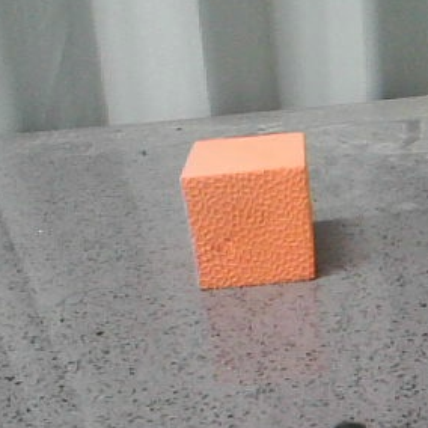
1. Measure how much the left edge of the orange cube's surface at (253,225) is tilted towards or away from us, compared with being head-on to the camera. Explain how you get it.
Normal (right, down, forward): (-0.09, 0.36, -0.93)
Result: Away by 2°.
